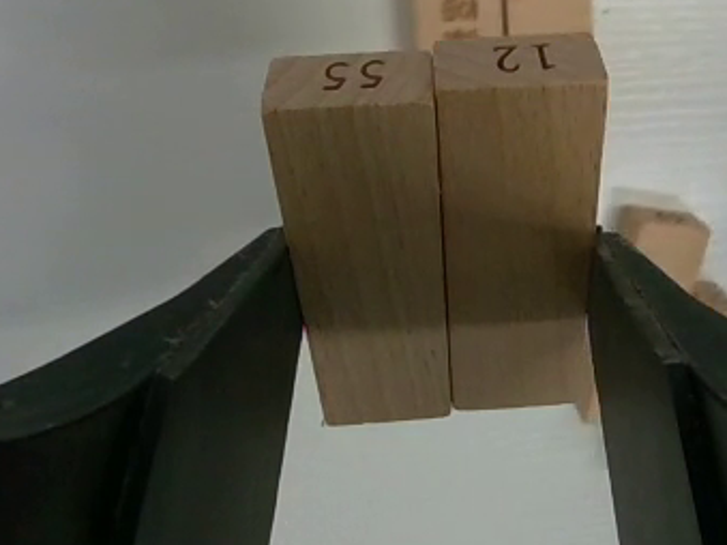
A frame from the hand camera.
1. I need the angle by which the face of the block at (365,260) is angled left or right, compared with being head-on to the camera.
6 degrees left
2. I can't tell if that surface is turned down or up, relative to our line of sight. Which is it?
down
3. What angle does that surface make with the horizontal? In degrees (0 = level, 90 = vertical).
16 degrees
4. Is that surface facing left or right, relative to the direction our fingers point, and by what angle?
2 degrees right
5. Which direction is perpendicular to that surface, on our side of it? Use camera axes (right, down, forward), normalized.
x=-0.08, y=0.66, z=-0.75
